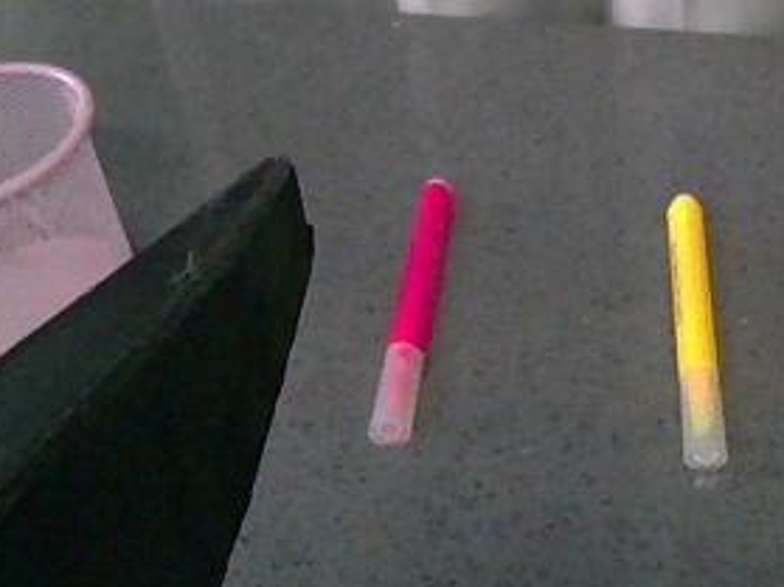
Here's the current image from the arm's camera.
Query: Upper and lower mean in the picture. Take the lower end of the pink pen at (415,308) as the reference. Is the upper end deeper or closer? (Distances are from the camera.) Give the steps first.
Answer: Ends: upper (442,181); lower (386,445)
Axis, lower to upper (right, down, forward): (0.16, -0.75, 0.65)
Result: deeper
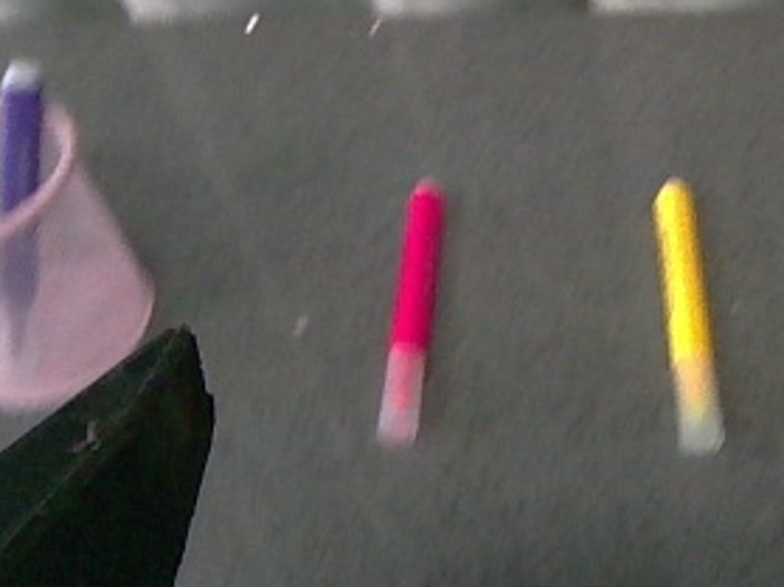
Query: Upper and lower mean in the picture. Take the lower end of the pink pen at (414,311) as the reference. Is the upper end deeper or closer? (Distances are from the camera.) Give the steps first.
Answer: Ends: upper (429,180); lower (397,446)
Axis, lower to upper (right, down, forward): (0.10, -0.77, 0.62)
Result: deeper
